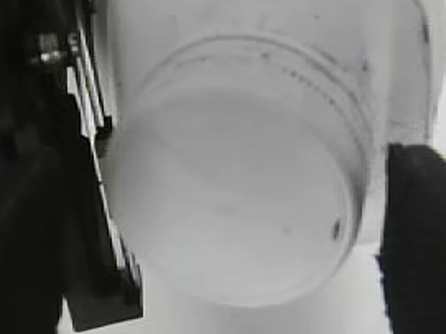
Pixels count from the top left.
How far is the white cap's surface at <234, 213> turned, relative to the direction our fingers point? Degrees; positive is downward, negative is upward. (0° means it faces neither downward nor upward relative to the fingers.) -3
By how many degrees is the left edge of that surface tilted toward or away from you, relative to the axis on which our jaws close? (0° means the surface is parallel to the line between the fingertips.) 15° away
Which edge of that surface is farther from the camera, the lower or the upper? lower
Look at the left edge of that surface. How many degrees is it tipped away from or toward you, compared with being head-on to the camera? 16° away
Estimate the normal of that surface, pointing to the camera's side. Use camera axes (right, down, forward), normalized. (-0.24, 0.50, -0.83)
